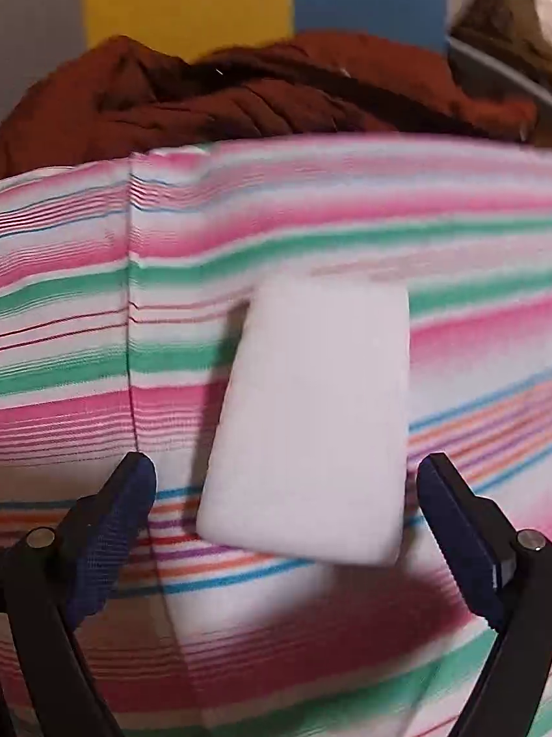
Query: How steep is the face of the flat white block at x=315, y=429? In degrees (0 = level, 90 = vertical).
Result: 7°.
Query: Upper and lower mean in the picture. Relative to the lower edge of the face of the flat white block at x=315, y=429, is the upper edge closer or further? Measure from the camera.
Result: Further.
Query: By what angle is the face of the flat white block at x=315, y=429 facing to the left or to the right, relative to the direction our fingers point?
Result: To the left by 1°.
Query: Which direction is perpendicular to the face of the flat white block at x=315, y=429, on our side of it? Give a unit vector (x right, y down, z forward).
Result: (-0.02, -0.44, -0.90)
